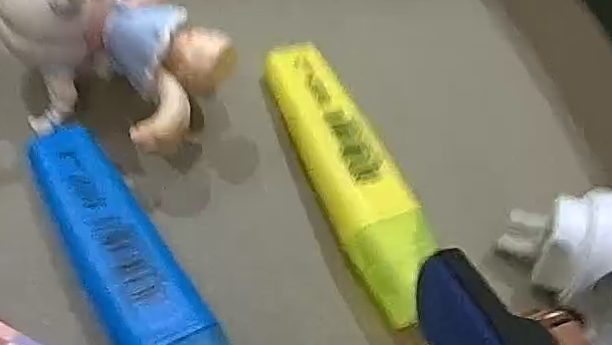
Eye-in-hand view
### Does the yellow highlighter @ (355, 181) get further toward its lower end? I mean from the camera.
No.

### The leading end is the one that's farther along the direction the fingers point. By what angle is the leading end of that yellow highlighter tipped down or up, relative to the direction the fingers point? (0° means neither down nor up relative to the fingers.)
Up by 33 deg.

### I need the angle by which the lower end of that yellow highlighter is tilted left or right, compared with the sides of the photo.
Right by 25 deg.

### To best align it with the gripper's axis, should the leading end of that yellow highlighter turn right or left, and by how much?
Turn it right by 16 deg.

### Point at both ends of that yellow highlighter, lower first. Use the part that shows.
(417, 321) and (288, 43)

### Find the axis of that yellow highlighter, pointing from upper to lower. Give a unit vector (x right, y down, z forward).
x=0.36, y=0.81, z=-0.46

